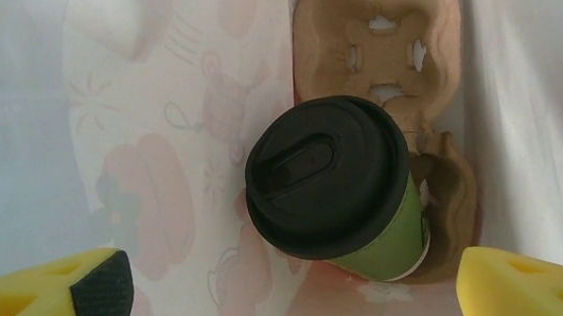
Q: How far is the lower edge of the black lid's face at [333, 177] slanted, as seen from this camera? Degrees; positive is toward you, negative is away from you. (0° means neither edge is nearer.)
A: 10
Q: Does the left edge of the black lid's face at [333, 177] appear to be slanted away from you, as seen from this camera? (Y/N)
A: Y
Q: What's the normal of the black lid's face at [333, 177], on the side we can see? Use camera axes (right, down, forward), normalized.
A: [-0.42, -0.22, -0.88]
